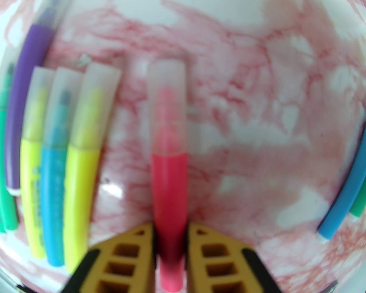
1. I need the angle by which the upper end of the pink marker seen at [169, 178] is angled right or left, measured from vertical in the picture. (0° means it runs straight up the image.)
Left by 1 deg
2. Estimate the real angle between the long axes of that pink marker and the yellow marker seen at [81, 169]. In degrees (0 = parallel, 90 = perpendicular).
17 deg
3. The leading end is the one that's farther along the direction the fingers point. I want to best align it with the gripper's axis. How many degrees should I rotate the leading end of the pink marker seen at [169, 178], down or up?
Turn it down by 73 deg
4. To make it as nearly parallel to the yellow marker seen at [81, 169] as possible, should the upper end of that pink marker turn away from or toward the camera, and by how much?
Turn it away from the camera by 4 deg
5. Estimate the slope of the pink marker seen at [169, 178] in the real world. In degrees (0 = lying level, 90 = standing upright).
1 deg
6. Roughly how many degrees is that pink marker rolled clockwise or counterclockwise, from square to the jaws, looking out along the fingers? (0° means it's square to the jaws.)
0 deg
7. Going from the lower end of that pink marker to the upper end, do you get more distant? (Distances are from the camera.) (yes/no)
No
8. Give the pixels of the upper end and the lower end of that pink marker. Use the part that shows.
[167, 59] and [171, 292]
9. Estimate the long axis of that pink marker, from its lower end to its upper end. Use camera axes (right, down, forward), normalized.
(0.00, -0.98, -0.21)
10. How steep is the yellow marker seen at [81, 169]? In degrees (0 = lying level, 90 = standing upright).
3 deg
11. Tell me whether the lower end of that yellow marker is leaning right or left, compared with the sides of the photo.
Left
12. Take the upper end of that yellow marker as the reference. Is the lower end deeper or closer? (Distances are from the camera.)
Deeper
